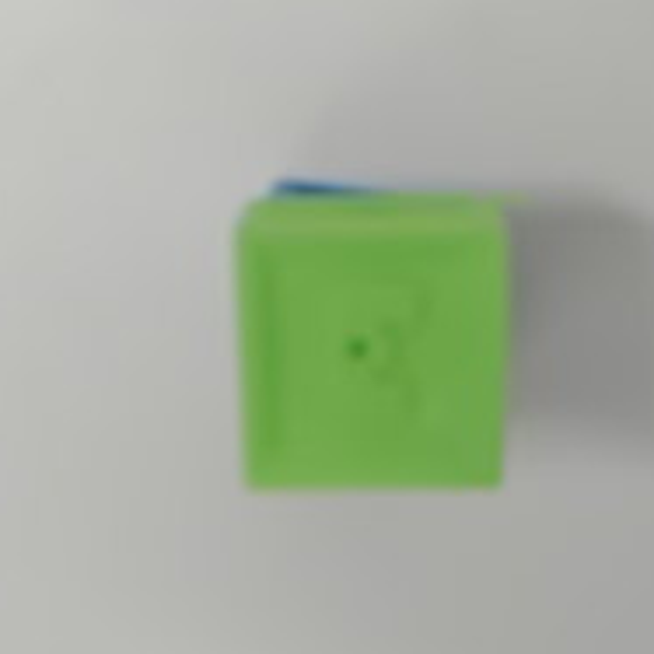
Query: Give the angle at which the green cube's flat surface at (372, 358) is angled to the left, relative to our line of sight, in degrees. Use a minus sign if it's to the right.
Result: -2
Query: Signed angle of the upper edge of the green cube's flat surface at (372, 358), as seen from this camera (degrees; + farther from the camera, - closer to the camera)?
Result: -7
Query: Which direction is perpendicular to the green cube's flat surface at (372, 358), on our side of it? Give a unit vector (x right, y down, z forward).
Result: [0.00, 0.11, -0.99]
